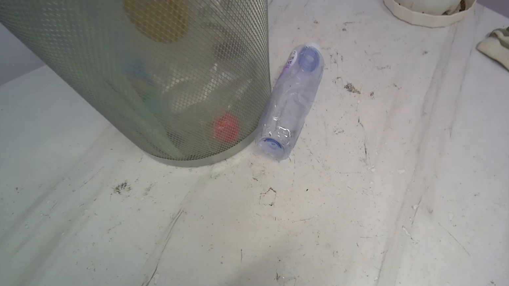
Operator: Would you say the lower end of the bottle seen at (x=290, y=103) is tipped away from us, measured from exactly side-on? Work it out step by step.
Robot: Ends: lower (x=267, y=155); upper (x=316, y=43)
Axis, upper to lower (right, down, forward): x=-0.40, y=0.76, z=-0.52
Result: No.
